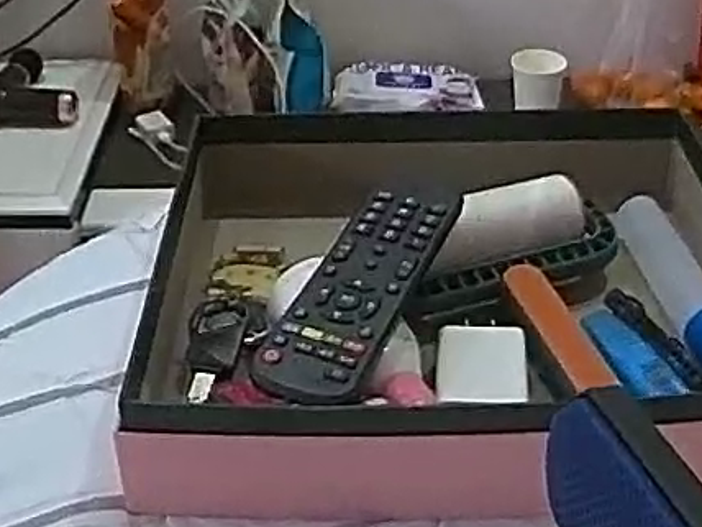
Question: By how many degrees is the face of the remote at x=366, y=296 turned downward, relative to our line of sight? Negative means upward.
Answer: -47

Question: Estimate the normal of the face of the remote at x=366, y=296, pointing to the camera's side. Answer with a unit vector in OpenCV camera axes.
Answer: x=-0.02, y=-0.76, z=-0.65

